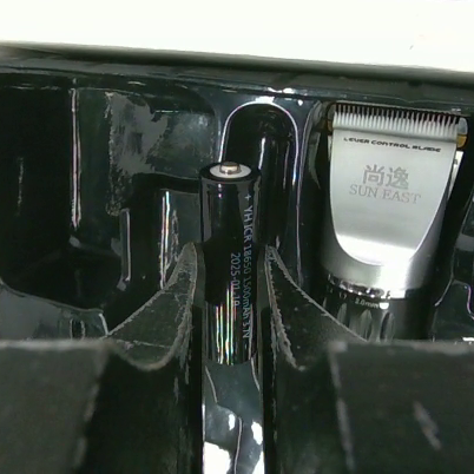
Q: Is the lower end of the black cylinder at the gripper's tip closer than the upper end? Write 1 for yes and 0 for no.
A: 0
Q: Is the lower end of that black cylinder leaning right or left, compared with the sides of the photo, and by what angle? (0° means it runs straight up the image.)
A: 0°.
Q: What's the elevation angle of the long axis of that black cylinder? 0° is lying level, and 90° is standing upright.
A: 2°.
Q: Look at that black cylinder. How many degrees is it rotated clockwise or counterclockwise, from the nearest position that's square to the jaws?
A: 1° clockwise.
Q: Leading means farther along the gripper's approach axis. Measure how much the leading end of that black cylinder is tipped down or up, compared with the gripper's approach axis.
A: 62° up.
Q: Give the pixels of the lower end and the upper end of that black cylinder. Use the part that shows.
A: (230, 363) and (231, 162)
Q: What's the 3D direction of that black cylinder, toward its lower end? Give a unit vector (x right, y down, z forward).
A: x=-0.01, y=0.89, z=0.45
